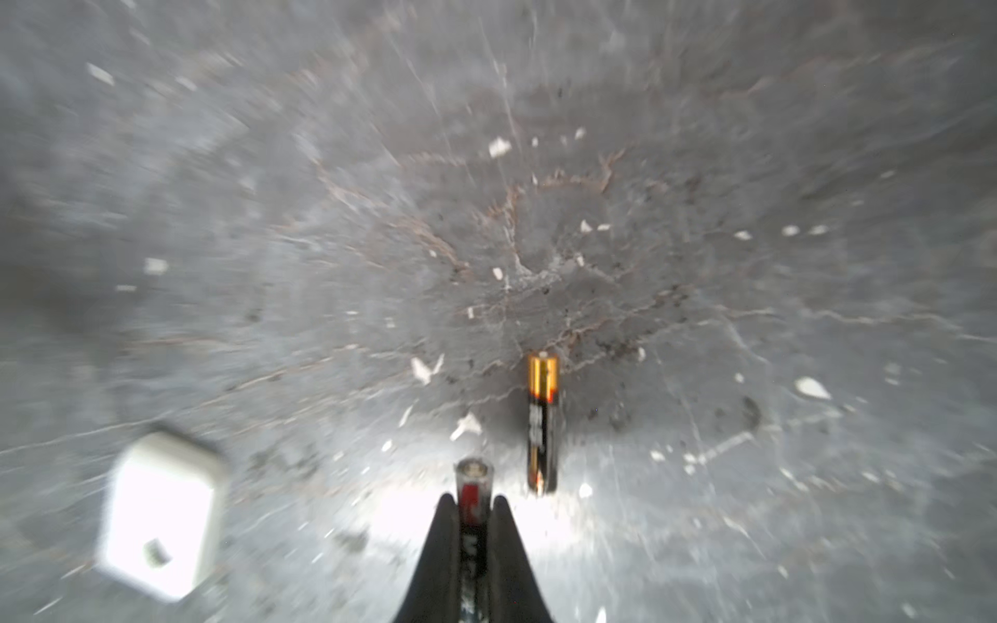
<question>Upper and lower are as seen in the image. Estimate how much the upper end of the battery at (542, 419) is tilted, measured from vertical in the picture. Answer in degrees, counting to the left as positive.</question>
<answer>-1</answer>
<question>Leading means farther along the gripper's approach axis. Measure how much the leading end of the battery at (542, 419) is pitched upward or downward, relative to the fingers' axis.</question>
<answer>Upward by 67 degrees.</answer>
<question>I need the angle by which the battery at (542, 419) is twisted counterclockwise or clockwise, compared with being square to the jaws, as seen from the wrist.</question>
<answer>0 degrees.</answer>
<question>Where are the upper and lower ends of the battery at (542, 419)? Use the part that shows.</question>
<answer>(542, 351) and (541, 494)</answer>
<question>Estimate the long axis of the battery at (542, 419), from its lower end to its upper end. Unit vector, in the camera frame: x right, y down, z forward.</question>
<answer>(0.00, -1.00, -0.06)</answer>
